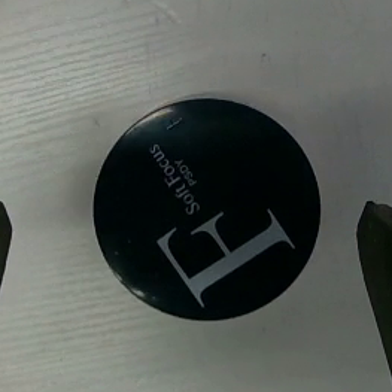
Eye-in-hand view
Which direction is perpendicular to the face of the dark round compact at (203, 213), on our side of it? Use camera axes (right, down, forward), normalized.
x=-0.01, y=0.22, z=-0.98
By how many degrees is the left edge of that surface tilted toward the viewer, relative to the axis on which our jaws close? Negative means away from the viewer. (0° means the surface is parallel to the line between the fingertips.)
-1
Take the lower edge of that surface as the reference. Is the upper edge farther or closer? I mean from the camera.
Closer.
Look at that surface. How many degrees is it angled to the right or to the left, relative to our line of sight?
0°.
